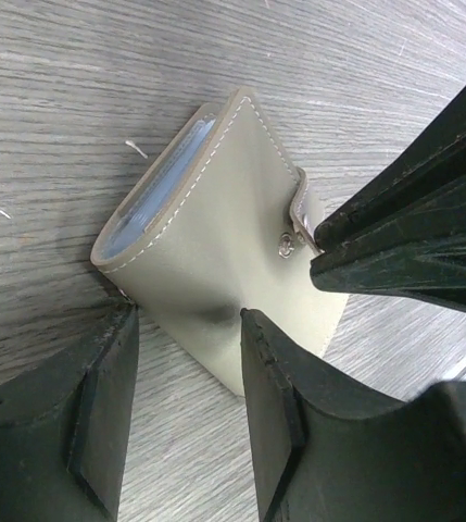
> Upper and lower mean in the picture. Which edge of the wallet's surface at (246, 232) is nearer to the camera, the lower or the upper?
Upper.
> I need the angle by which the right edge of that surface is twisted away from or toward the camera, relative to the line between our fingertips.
Away by 43°.
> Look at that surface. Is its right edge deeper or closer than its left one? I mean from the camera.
Deeper.
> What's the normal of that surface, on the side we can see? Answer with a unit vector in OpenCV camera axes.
[0.73, 0.14, -0.66]
